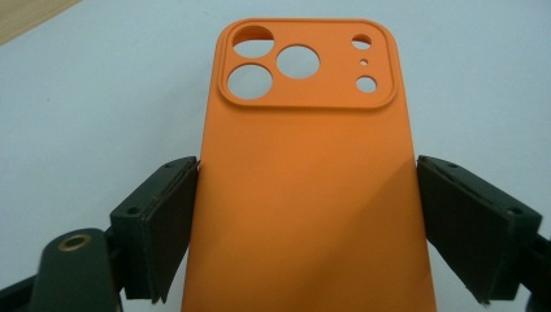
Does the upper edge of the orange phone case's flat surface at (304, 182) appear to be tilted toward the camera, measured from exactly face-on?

No.

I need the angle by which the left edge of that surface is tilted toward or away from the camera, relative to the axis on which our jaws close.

Away by 1°.

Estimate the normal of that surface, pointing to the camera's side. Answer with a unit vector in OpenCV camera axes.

[-0.01, -0.36, -0.93]

